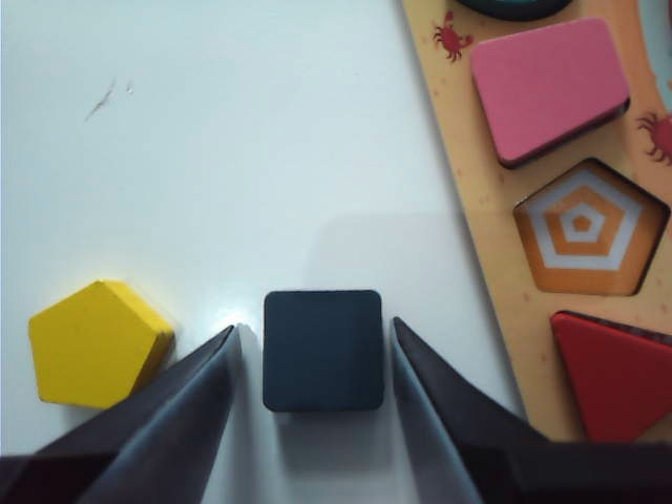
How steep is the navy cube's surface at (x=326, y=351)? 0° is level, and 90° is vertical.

3°

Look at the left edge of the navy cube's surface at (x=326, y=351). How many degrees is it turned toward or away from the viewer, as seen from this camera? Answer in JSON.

{"direction": "away", "degrees": 3}

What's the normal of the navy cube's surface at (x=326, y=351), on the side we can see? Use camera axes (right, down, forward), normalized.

x=-0.03, y=-0.06, z=-1.00

